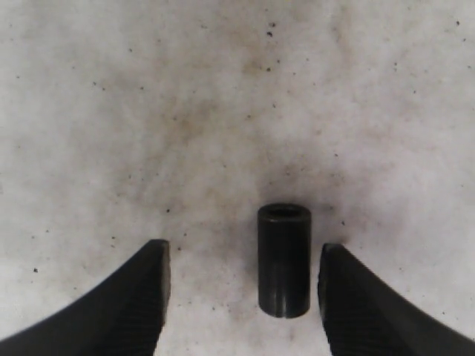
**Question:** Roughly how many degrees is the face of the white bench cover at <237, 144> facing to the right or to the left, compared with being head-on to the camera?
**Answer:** 0°.

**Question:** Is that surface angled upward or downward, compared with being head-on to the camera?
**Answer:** Down.

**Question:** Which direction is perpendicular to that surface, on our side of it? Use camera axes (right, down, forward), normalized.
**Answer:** x=0.00, y=0.25, z=-0.97

